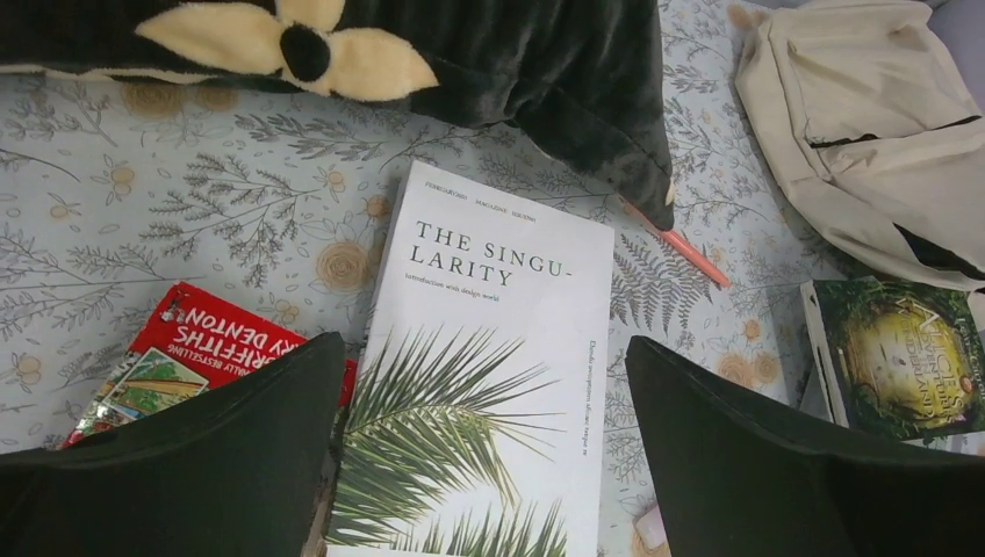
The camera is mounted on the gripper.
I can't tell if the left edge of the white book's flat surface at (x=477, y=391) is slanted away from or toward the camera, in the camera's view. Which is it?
Toward.
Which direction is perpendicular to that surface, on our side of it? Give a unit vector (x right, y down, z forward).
x=0.37, y=-0.30, z=-0.88
